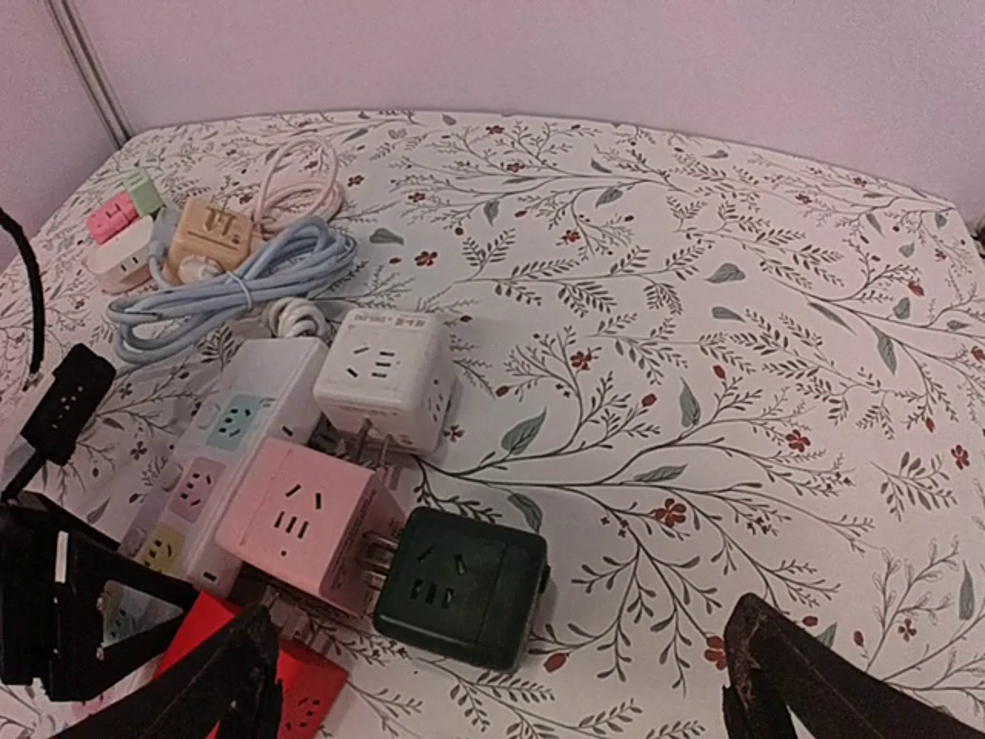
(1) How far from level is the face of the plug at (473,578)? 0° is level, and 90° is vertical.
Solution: 0 degrees
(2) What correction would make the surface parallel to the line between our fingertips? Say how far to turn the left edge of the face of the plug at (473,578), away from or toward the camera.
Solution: turn it toward the camera by 4 degrees
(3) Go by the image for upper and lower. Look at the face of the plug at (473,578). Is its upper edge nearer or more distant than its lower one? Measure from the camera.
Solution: more distant
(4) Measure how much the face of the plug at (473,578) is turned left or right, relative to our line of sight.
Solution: left by 7 degrees
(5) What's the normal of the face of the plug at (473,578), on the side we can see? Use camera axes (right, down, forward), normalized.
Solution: x=-0.09, y=-0.58, z=-0.81
